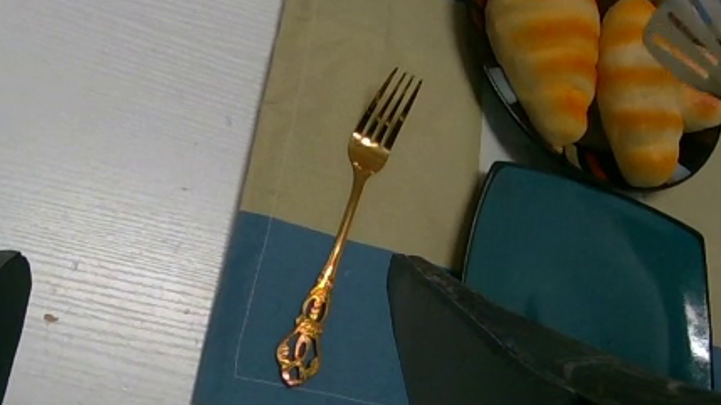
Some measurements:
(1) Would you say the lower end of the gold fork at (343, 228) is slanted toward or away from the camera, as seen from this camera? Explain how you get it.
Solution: Ends: lower (289, 386); upper (397, 69)
Axis, upper to lower (right, down, forward): [-0.29, 0.86, -0.41]
Result: toward
